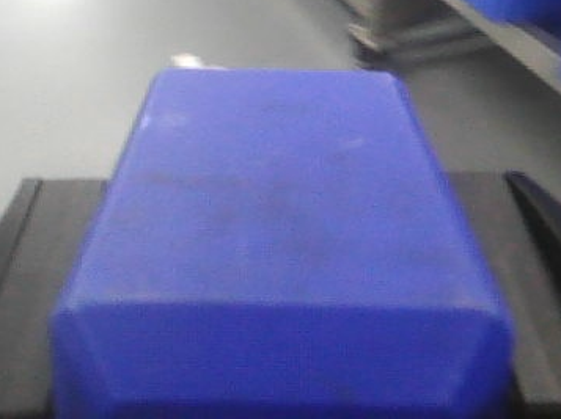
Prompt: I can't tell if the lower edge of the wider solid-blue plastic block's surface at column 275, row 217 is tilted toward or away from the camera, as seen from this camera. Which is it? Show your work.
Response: Normal (right, down, forward): x=0.01, y=-0.80, z=-0.60
Result: Toward the camera.

